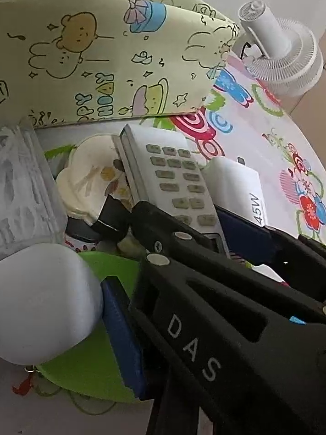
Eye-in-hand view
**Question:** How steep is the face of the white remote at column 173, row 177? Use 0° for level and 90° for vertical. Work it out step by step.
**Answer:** Normal (right, down, forward): x=0.51, y=-0.43, z=-0.75
Up: x=0.45, y=-0.45, z=-0.77
Result: 4 degrees

